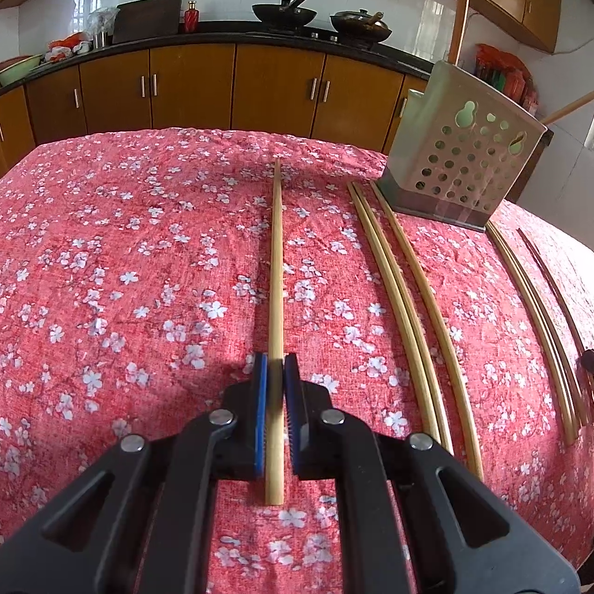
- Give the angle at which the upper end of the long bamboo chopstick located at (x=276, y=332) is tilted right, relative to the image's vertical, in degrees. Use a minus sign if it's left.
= 0
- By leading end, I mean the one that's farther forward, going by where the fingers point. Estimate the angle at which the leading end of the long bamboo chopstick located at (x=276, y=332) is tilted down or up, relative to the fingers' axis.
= up by 35°
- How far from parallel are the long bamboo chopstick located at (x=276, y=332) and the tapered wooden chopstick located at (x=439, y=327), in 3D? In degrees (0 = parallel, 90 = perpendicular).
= 3°
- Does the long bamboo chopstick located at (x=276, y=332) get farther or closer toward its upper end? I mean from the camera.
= farther
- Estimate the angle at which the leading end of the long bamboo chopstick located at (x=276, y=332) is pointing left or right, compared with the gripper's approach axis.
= right by 1°
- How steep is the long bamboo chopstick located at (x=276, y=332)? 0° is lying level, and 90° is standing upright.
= 1°
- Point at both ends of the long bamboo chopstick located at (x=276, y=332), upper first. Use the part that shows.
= (x=277, y=158) and (x=275, y=505)
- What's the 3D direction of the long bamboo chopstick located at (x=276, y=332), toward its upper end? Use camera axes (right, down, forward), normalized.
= (-0.04, -0.78, 0.63)
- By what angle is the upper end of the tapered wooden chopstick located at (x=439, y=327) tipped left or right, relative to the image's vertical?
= left by 20°
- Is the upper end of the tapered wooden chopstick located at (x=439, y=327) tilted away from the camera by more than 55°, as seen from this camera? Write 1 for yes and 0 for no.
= 0
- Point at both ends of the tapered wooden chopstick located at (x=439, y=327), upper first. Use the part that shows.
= (x=371, y=181) and (x=478, y=481)
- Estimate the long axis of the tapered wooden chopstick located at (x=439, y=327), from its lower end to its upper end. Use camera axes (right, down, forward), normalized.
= (-0.08, -0.79, 0.60)
